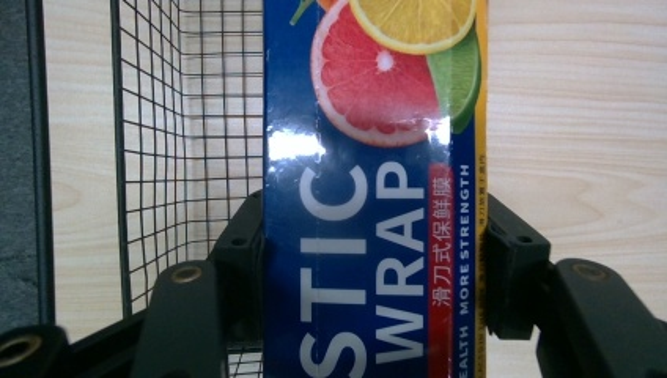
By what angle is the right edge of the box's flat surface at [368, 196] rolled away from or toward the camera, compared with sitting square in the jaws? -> 2 deg toward the camera.
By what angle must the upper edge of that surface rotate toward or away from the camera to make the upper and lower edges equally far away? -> Turn it 1 deg away from the camera.
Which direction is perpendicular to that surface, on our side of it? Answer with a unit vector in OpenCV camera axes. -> [-0.03, 0.00, -1.00]
